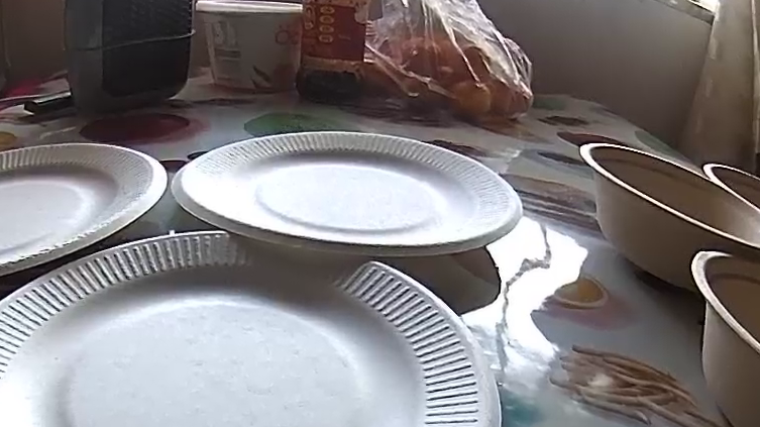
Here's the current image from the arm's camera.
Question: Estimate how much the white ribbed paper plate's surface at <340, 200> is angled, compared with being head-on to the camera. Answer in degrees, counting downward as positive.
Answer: -68

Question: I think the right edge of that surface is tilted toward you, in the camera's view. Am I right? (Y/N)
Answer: N

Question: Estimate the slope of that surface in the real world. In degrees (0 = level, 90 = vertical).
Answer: 1°.

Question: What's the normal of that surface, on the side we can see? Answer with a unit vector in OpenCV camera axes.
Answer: (0.11, -0.92, -0.39)

